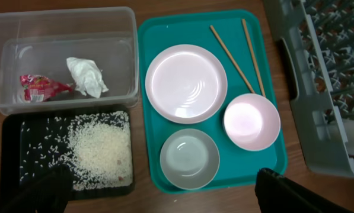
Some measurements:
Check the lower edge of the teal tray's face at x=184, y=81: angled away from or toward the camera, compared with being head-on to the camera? Toward
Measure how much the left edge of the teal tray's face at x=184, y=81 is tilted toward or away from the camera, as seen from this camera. Toward by 7°
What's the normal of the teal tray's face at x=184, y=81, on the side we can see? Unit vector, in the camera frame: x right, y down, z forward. x=0.08, y=-0.18, z=-0.98
